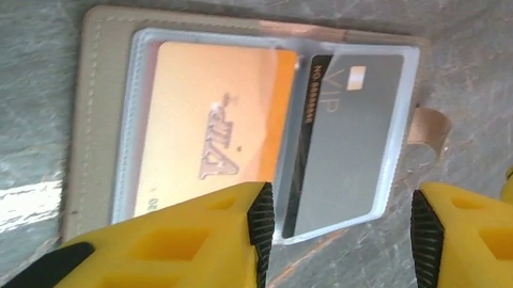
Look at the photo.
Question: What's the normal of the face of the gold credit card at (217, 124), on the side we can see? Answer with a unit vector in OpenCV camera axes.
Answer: x=0.40, y=0.41, z=-0.82

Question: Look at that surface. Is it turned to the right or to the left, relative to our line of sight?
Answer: Right

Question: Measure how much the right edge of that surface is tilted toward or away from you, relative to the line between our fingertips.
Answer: Away by 34°

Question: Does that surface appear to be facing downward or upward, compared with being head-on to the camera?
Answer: Down

